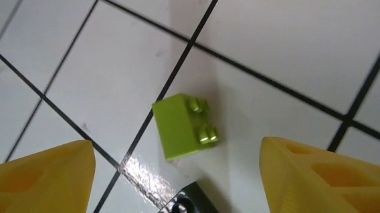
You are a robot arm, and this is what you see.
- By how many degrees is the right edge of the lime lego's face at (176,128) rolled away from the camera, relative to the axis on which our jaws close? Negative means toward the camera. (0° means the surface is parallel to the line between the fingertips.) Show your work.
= Normal (right, down, forward): x=-0.34, y=-0.08, z=-0.94
Line between the fingertips: x=1.00, y=-0.02, z=0.06
Result: -23
